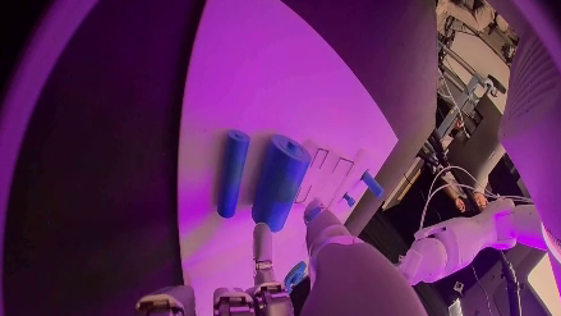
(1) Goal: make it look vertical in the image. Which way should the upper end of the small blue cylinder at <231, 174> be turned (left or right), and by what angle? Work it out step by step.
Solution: Ends: upper <240, 131>; lower <225, 217>
Result: turn it left by 10 degrees
